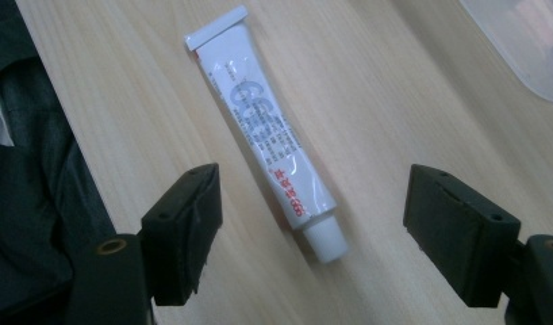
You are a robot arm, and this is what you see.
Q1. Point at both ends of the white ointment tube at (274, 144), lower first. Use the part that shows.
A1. (334, 259) and (210, 22)

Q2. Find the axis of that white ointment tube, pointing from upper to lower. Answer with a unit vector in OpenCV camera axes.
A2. x=0.44, y=0.85, z=-0.28

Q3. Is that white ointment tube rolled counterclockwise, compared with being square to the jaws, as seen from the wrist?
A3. Yep.

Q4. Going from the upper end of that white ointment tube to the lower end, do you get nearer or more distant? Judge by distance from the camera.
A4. Nearer.

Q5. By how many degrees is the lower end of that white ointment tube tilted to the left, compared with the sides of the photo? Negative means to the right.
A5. -28

